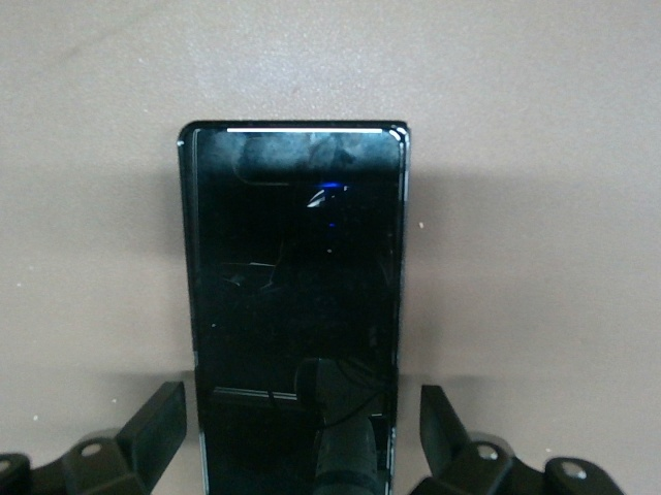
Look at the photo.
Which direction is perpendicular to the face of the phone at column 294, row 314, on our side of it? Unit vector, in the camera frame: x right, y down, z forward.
(-0.03, 0.21, -0.98)
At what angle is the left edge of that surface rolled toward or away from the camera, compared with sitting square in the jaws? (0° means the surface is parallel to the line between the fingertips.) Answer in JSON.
{"direction": "away", "degrees": 2}
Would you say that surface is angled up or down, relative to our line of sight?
Down.
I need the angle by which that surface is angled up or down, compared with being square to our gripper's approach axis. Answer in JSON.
{"direction": "down", "degrees": 5}
